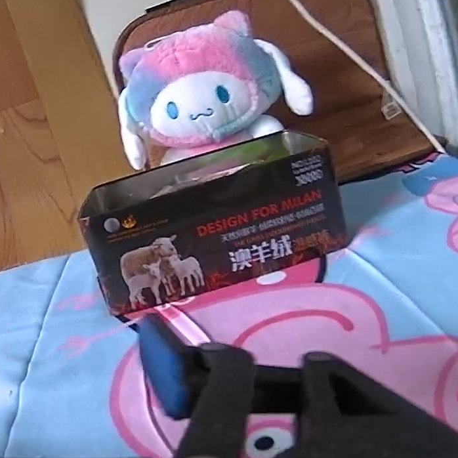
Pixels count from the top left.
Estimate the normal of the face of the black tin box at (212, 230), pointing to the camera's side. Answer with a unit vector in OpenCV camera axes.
x=0.14, y=0.22, z=-0.96
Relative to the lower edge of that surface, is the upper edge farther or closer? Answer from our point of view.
closer
